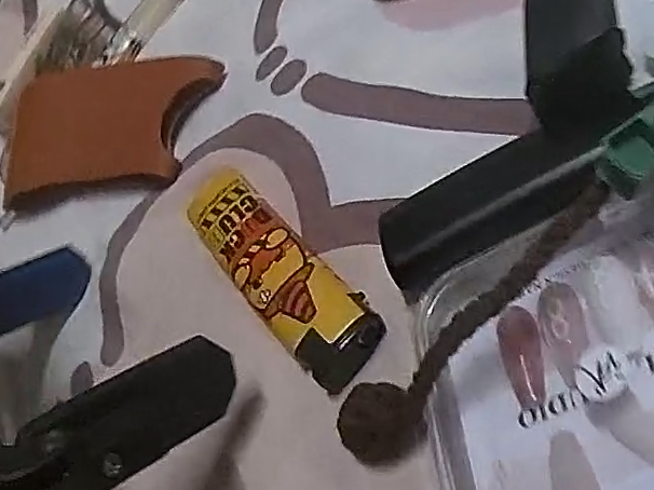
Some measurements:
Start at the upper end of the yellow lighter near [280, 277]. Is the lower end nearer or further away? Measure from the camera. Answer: nearer
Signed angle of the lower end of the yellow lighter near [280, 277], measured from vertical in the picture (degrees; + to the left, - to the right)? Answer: -40
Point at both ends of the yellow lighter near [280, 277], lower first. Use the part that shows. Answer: [361, 368] and [206, 182]
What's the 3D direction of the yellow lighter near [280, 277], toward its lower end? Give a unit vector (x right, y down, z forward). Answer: [0.53, 0.50, -0.69]
